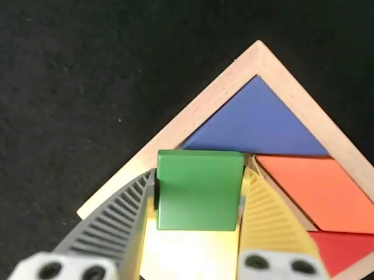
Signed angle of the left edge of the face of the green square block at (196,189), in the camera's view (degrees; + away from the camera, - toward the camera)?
-5
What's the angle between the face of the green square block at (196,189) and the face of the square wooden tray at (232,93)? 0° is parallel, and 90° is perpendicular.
9°.
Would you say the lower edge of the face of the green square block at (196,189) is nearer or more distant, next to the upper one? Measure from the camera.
More distant.
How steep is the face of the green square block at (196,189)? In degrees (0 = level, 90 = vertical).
8°.
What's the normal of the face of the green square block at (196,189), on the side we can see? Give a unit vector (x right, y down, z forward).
[0.05, 0.28, -0.96]
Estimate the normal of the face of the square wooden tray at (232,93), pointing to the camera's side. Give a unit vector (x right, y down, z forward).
[-0.08, 0.20, -0.98]
